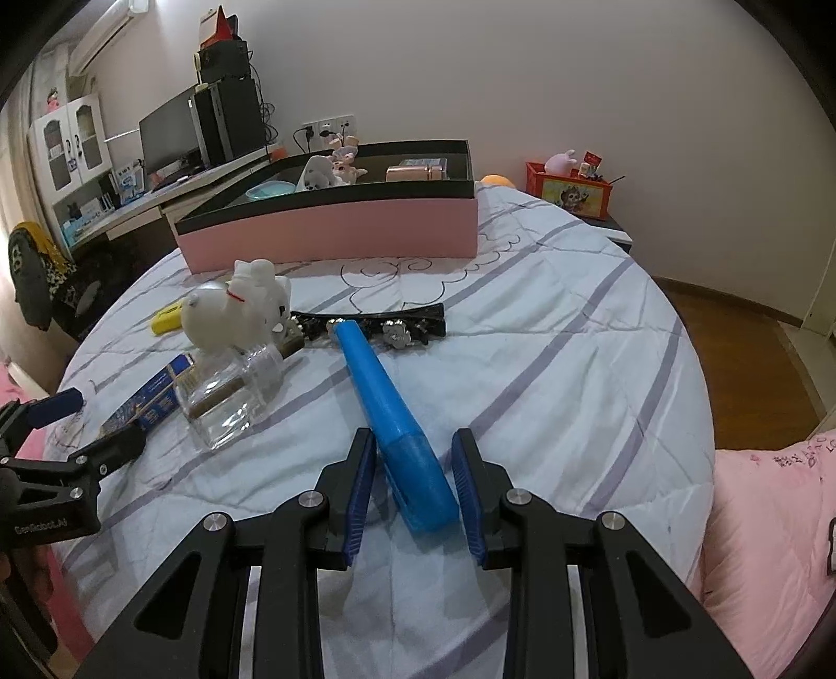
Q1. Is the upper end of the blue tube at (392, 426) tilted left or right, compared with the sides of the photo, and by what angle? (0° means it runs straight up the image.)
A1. Left by 26°.

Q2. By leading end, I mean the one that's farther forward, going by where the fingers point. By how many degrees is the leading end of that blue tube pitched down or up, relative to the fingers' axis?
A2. Up by 29°.

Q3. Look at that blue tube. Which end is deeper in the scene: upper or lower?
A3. Upper.

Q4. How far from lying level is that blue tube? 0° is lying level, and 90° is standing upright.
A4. 1°.

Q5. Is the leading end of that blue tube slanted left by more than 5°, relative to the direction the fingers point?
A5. Yes.

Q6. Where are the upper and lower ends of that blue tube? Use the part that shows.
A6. (344, 320) and (443, 529)

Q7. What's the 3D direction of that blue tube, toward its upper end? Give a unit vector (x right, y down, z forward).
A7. (-0.41, -0.60, 0.68)

